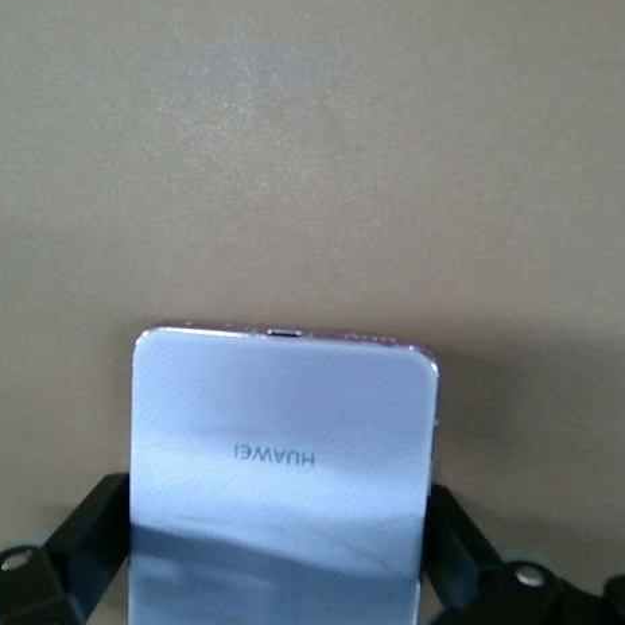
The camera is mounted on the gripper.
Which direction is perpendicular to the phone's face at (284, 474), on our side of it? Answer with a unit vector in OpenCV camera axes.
x=-0.08, y=0.10, z=-0.99
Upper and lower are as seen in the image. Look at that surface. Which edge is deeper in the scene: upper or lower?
lower
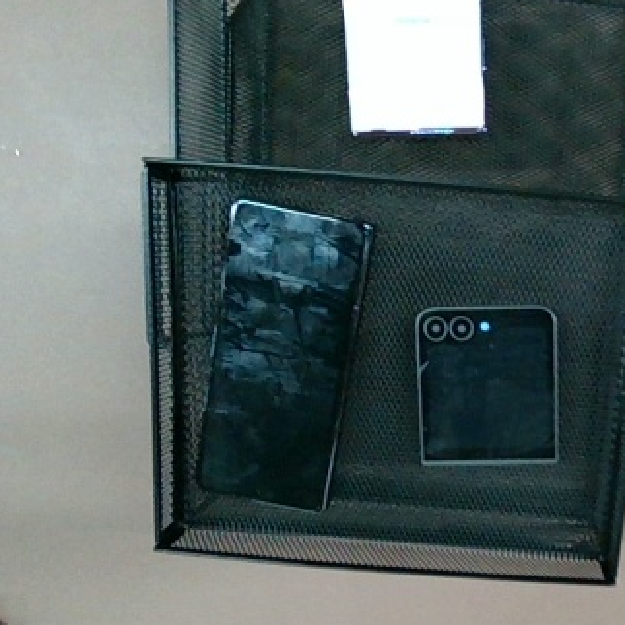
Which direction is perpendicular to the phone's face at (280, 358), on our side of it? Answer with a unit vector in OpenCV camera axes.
x=-0.14, y=0.12, z=-0.98
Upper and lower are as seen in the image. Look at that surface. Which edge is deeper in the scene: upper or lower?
lower
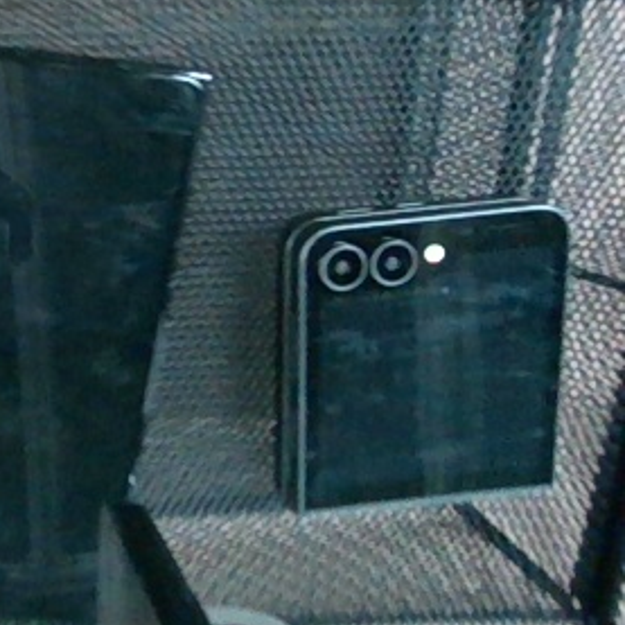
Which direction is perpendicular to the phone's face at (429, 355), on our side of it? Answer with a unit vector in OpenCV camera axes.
x=0.41, y=0.31, z=-0.86
